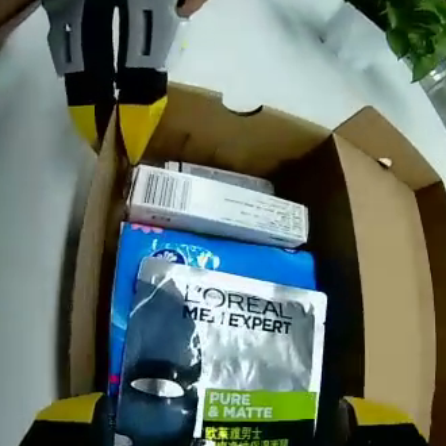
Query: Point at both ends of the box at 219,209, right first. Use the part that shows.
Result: 308,230 and 130,192
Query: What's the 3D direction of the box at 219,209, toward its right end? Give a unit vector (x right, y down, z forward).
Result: x=0.93, y=0.19, z=0.32
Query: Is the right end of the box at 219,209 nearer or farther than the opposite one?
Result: farther
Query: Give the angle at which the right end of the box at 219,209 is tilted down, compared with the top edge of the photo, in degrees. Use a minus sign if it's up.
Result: 12
